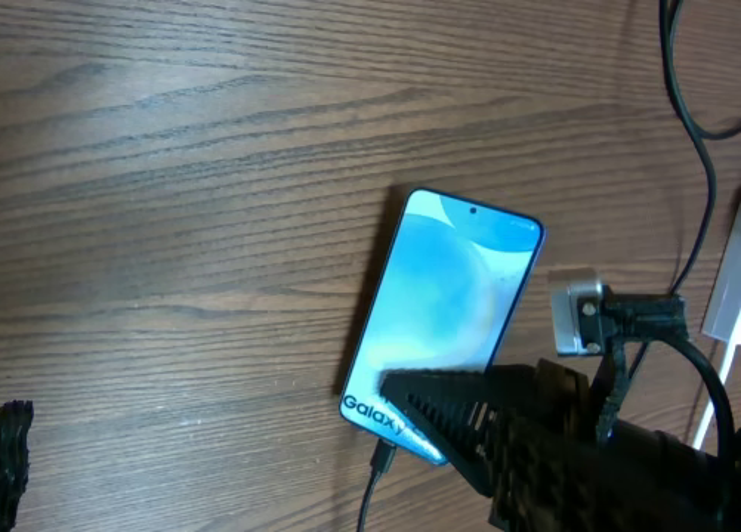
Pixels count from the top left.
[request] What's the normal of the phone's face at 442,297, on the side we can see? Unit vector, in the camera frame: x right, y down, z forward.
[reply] [-0.01, 0.16, -0.99]
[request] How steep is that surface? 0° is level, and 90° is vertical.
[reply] 33 degrees
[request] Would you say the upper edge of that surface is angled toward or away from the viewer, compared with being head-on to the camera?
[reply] toward
